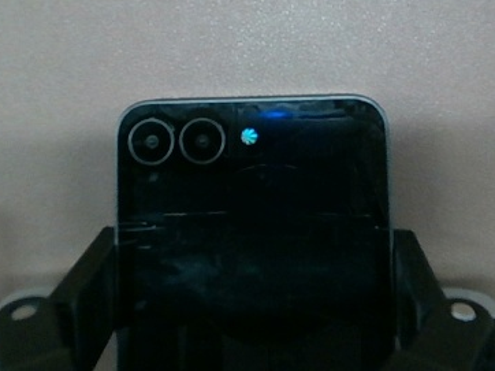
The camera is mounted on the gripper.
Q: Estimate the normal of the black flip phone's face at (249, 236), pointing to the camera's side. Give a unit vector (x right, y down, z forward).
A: x=-0.08, y=0.15, z=-0.98
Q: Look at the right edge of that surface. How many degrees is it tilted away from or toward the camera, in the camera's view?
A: 5° toward.
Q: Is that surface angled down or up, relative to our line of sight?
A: Down.
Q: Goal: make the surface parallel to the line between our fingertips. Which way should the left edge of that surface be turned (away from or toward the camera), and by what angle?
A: 0°.
